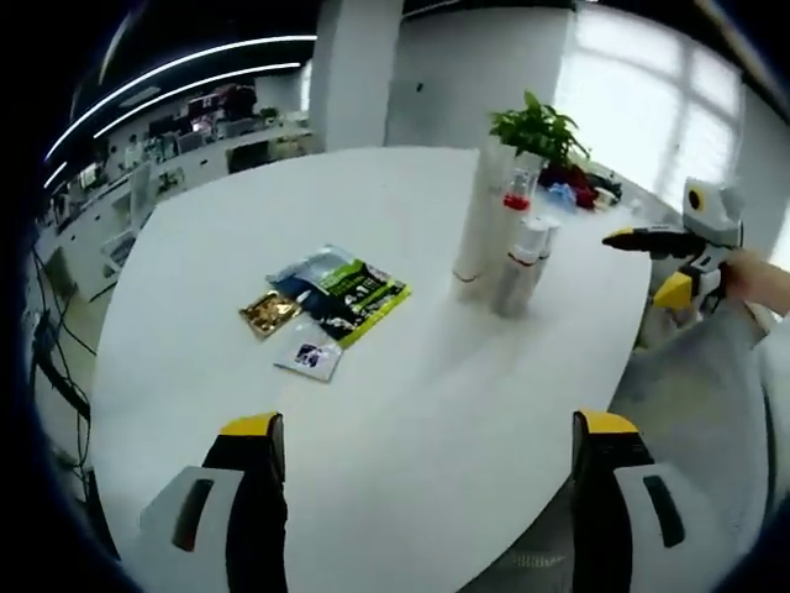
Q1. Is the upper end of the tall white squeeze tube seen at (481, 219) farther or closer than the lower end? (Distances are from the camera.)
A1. closer

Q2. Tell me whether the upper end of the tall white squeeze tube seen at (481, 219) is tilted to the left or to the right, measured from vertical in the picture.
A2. right

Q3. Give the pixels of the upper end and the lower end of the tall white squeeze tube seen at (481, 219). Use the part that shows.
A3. (497, 139) and (461, 299)

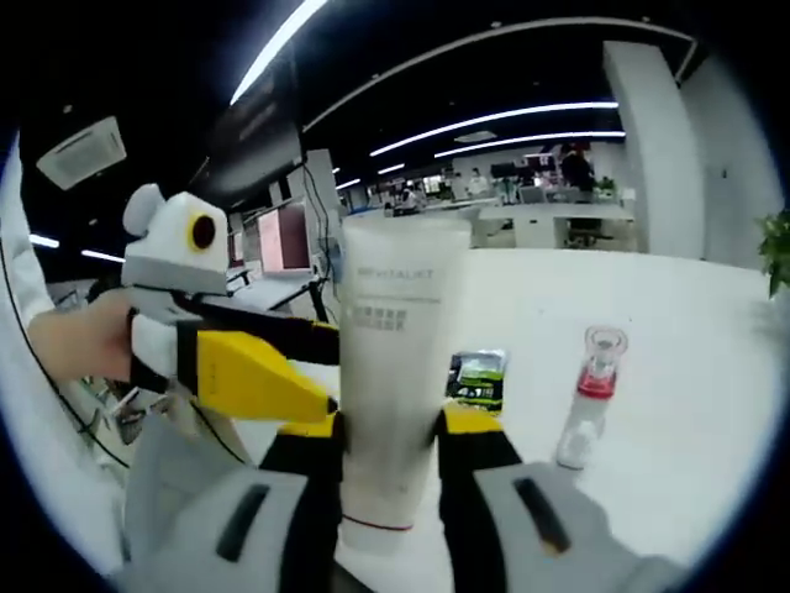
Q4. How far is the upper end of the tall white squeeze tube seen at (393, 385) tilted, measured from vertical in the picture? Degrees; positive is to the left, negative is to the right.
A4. -7

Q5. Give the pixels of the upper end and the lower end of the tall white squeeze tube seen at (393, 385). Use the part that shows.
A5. (413, 213) and (369, 551)

